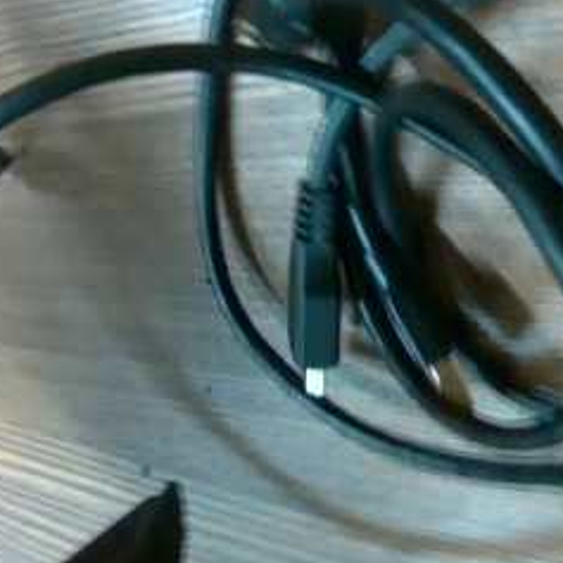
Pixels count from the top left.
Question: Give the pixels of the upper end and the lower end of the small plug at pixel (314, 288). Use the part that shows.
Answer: (312, 181) and (316, 395)

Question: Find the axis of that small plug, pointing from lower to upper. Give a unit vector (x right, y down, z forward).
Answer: (-0.03, -0.93, -0.36)

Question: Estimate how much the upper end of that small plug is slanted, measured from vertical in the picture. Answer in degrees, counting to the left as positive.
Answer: 1

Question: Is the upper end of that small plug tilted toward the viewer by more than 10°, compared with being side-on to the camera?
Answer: yes

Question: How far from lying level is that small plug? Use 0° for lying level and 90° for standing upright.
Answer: 4°

